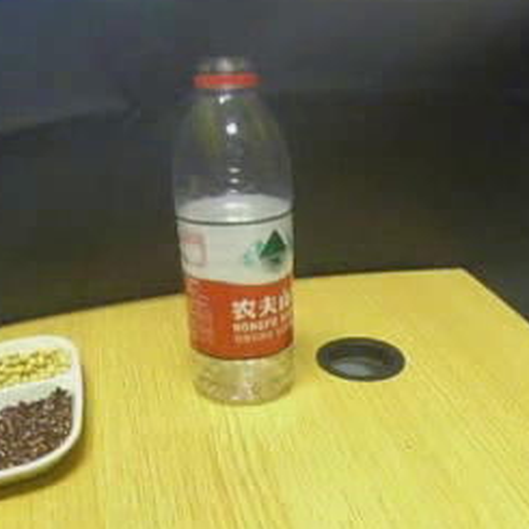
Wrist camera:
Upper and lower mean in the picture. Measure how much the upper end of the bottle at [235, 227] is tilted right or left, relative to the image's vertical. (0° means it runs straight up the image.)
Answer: 3 deg left
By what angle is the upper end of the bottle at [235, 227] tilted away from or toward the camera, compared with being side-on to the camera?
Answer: 7 deg toward the camera
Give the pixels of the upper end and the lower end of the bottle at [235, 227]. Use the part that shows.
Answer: [223, 57] and [244, 403]
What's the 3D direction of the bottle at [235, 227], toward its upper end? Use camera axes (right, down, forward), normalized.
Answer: [-0.03, -0.98, -0.18]
